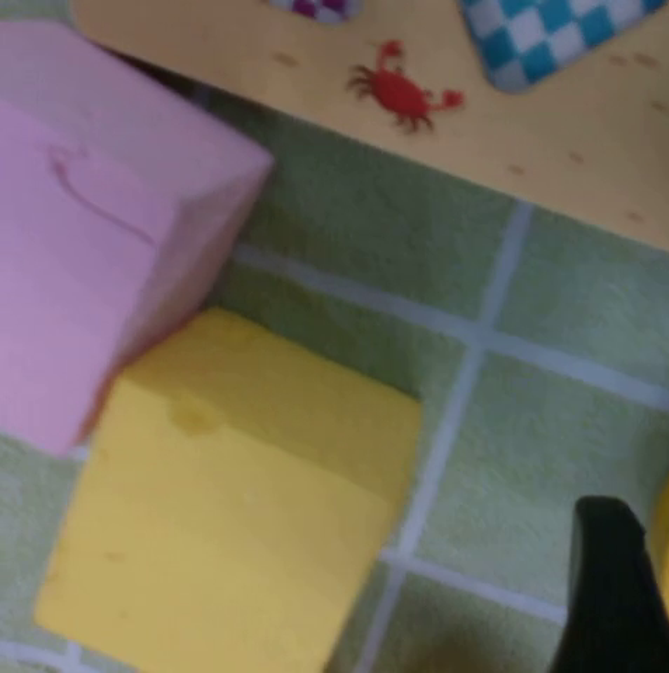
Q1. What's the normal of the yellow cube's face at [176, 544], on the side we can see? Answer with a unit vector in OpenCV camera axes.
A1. (-0.14, 0.21, -0.97)

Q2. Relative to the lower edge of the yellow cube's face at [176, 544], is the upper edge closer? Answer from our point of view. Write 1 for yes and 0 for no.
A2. 1

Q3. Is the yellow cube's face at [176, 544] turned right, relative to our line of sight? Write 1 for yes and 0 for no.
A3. 0

